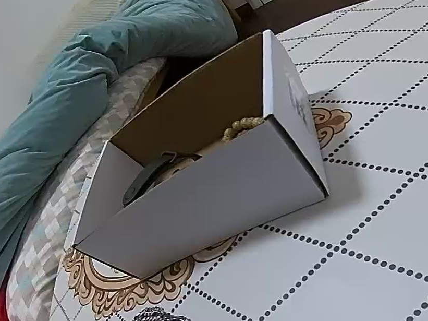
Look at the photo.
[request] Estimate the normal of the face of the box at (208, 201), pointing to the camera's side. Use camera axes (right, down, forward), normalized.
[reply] (-0.04, 0.69, -0.72)
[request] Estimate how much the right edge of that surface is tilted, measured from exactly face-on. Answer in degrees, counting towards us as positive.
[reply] 3
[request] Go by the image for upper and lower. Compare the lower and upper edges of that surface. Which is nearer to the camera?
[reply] the upper edge
